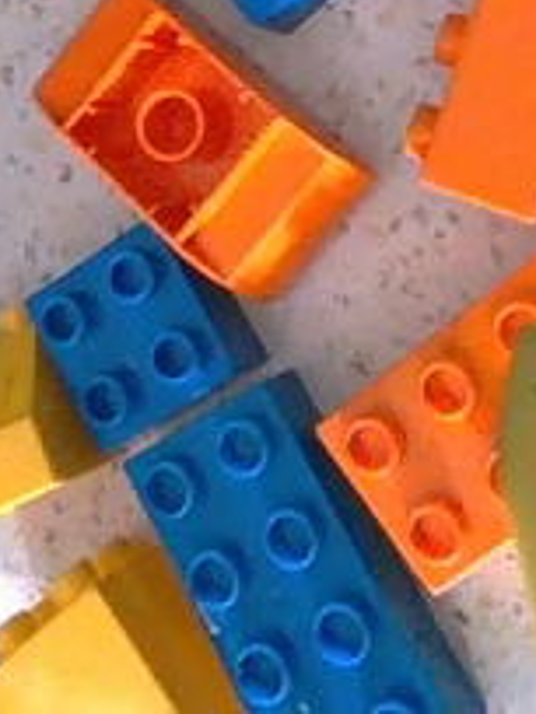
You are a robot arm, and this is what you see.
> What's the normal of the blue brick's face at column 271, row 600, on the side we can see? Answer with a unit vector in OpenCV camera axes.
(-0.27, 0.11, -0.96)
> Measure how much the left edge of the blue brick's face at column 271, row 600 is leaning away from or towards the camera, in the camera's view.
16 deg away from the camera
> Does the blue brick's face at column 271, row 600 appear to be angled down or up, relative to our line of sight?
down
